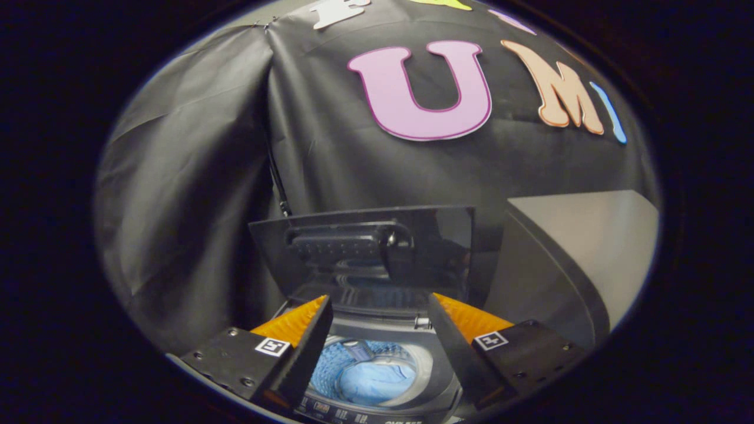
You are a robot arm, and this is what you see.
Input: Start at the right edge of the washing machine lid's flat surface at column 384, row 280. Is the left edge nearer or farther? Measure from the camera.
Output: Farther
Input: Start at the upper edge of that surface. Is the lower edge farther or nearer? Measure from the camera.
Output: Farther
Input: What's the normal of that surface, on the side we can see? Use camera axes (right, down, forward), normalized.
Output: (-0.25, 0.37, -0.89)
